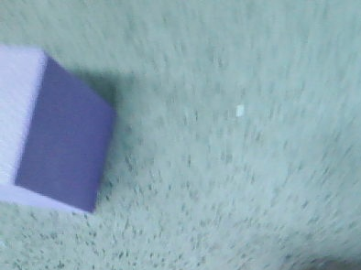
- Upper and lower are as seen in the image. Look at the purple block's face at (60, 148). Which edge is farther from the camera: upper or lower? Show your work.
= Normal (right, down, forward): x=0.92, y=0.10, z=-0.39
Result: lower
